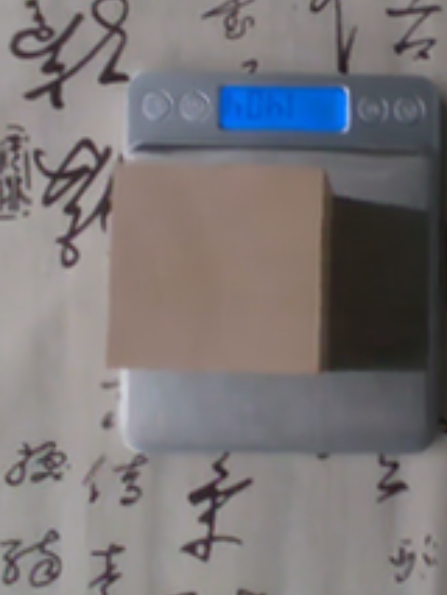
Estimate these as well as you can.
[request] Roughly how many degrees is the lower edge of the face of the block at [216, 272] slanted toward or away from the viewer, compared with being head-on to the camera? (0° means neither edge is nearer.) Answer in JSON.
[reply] {"direction": "toward", "degrees": 6}
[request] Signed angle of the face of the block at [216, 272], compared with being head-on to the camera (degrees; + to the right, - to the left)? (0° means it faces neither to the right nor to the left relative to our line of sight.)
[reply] -7
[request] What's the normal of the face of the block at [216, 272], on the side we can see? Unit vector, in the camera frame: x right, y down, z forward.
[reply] (-0.12, -0.08, -0.99)
